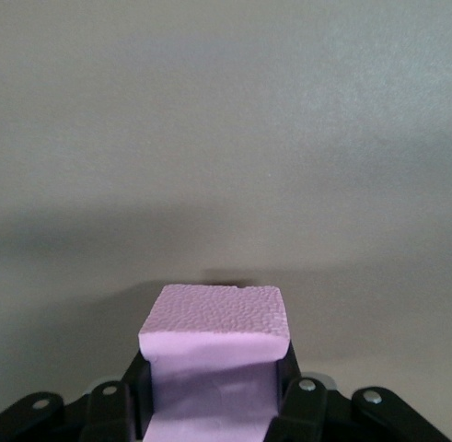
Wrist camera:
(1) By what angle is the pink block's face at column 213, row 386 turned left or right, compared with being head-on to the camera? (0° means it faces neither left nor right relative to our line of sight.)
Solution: 5 degrees left.
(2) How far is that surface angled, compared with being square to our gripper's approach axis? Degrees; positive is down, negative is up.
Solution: 1
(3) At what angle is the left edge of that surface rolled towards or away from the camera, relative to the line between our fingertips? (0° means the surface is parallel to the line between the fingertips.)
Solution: 1 degree away from the camera.
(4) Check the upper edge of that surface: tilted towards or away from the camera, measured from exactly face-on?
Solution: Towards the camera.
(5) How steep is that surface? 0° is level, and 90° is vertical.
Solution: 3 degrees.
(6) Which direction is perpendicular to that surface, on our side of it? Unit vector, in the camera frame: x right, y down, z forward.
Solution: (-0.04, 0.13, -0.99)
